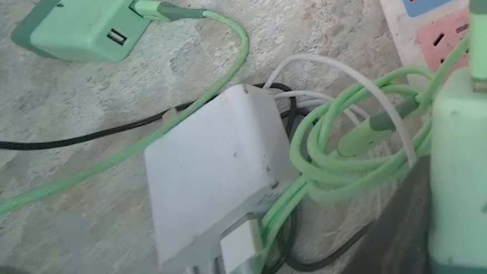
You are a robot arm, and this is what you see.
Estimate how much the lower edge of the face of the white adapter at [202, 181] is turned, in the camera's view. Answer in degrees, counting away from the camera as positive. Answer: -3
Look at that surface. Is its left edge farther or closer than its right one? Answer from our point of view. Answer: Farther
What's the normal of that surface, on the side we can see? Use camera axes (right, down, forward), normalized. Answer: [-0.64, -0.10, -0.76]
